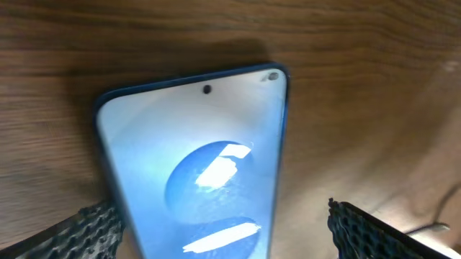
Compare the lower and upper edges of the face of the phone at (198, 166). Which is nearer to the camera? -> the upper edge
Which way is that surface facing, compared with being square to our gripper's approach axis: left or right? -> right
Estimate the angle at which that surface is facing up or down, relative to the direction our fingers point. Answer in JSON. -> {"direction": "down", "degrees": 2}
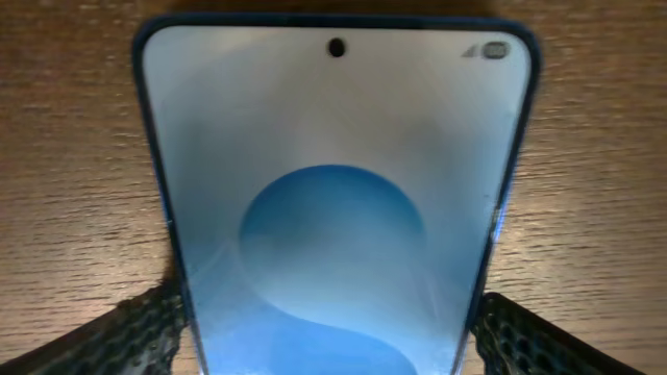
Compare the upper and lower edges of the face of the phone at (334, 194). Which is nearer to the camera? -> the upper edge
